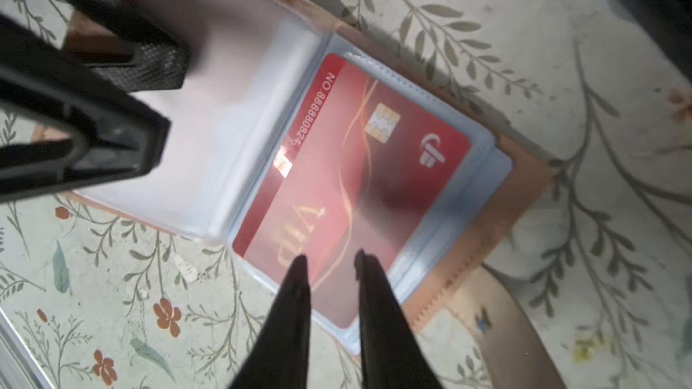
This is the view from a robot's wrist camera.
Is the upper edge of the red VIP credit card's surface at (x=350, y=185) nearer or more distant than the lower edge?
Nearer
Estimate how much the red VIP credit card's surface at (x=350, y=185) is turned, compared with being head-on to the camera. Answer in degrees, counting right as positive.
-12
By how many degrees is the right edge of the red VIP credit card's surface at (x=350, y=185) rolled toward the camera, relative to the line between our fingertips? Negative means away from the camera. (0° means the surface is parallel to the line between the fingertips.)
12
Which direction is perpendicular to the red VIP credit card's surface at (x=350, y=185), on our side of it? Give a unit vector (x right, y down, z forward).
[-0.20, 0.42, -0.88]
